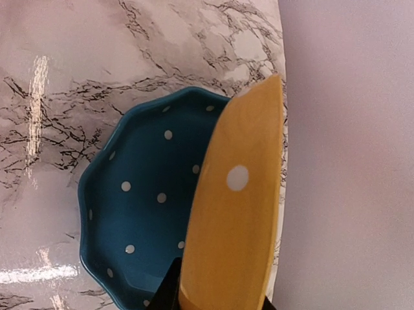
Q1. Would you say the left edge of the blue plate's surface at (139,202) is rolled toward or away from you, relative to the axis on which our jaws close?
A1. Toward

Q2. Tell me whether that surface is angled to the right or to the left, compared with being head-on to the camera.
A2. Right

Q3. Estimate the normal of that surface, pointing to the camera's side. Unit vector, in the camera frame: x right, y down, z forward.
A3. x=0.60, y=0.03, z=-0.80

